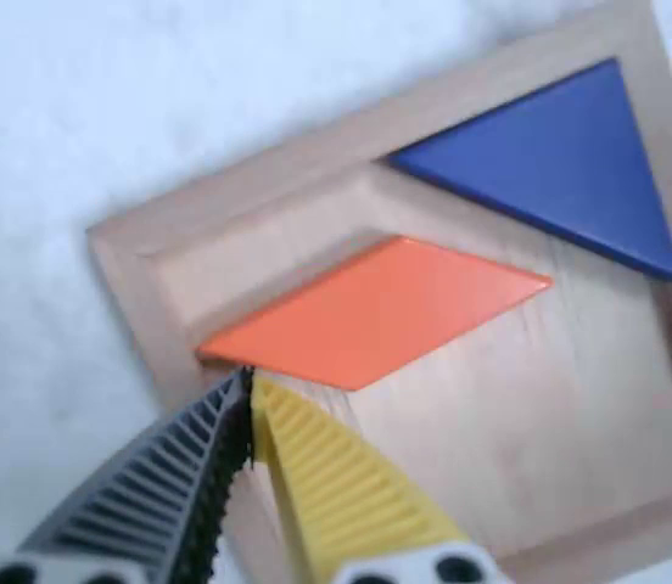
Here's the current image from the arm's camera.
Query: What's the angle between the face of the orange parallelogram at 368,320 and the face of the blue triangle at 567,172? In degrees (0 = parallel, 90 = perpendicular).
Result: 1°
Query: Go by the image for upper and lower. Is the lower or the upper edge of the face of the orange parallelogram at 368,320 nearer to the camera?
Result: Upper
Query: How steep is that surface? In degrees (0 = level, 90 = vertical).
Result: 1°
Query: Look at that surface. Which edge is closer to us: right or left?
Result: Left
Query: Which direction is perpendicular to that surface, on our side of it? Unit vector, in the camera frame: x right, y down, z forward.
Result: x=0.12, y=0.13, z=-0.98
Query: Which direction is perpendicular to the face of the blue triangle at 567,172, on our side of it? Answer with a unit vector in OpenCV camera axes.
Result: x=0.13, y=0.14, z=-0.98
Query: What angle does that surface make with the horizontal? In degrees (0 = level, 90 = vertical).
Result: 1°
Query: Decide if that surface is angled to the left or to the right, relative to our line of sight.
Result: Right
